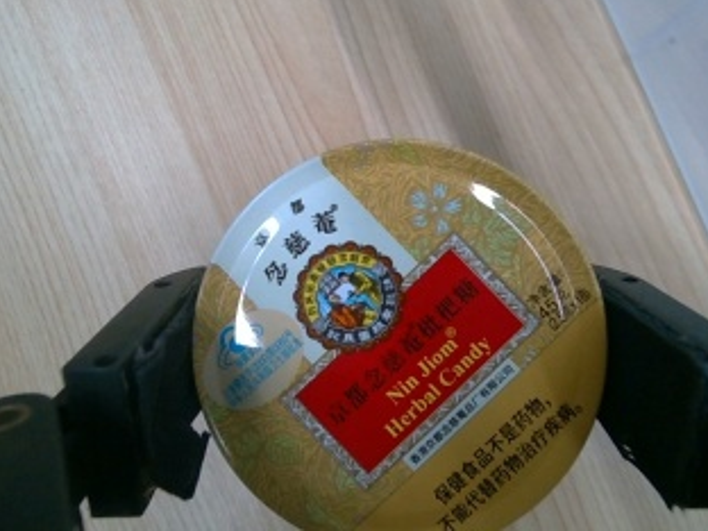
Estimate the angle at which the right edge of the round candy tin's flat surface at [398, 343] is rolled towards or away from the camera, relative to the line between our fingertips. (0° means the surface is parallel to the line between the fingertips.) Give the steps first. Normal (right, down, forward): (0.00, 0.03, -1.00)
Line between the fingertips: (1.00, 0.01, 0.02)
Result: Towards by 1 deg
